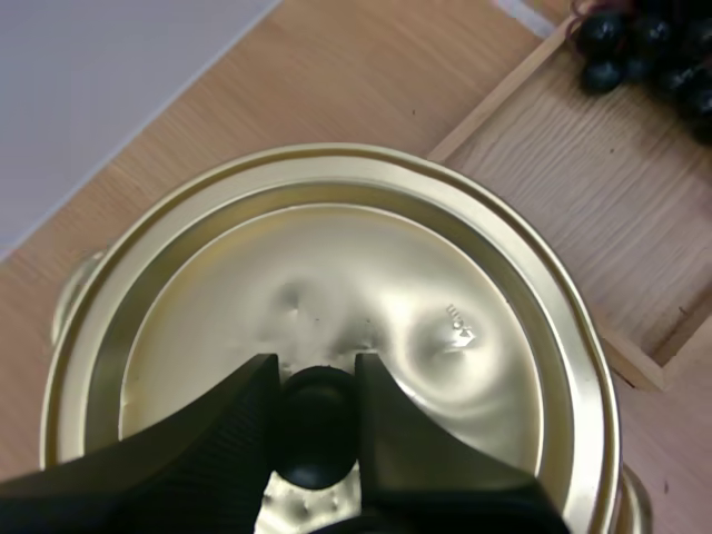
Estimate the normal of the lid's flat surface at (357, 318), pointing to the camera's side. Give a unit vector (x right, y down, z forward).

x=-0.04, y=-0.07, z=-1.00

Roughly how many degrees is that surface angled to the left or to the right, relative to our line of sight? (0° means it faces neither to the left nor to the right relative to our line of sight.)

to the left by 2 degrees

